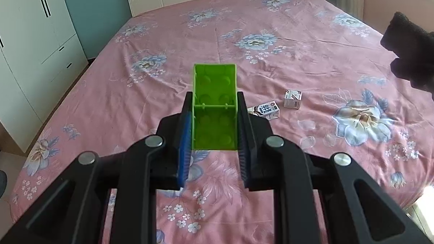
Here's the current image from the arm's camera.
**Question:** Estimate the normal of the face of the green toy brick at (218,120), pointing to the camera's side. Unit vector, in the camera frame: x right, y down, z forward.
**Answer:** (-0.03, -0.02, -1.00)

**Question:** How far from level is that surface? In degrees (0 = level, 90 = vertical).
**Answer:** 44°

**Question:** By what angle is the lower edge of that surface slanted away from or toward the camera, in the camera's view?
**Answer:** toward by 1°

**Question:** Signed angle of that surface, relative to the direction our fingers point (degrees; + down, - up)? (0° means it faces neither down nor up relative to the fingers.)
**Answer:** -36

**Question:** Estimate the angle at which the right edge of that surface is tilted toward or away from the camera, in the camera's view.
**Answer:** toward by 1°

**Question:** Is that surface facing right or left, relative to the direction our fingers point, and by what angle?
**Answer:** left by 3°

